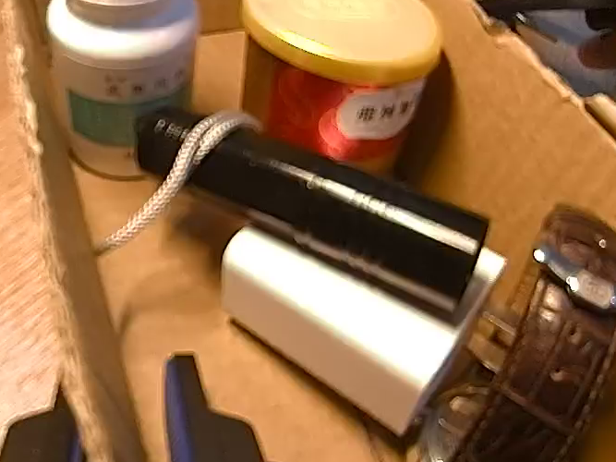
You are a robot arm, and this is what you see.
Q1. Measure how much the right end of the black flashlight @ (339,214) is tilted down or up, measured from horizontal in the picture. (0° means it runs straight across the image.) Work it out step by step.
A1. Ends: right (478,284); left (197,149)
Result: 26° down.

